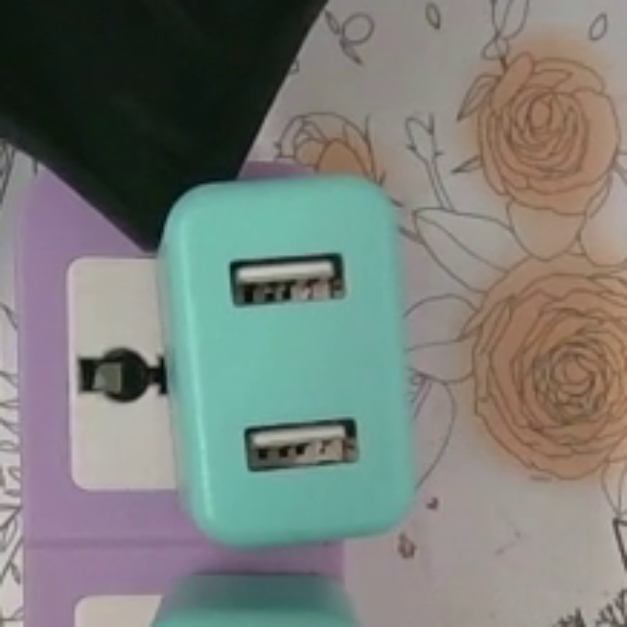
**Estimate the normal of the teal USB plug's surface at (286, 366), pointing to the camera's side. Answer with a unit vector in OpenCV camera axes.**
[0.14, -0.08, -0.99]

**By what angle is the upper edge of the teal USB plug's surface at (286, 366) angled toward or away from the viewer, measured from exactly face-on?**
2 degrees away from the viewer

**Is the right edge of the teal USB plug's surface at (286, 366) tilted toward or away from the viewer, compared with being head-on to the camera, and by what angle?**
7 degrees away from the viewer

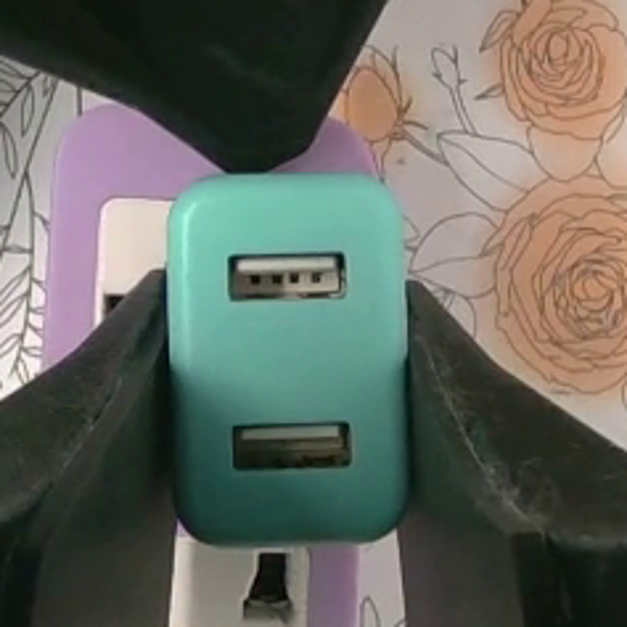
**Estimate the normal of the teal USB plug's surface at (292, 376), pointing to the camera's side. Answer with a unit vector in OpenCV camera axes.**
[0.04, 0.08, -1.00]

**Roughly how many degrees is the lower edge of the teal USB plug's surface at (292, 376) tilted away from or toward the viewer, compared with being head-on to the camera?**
8 degrees away from the viewer

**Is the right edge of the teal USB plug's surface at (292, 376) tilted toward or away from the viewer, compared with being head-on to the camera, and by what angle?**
1 degree away from the viewer

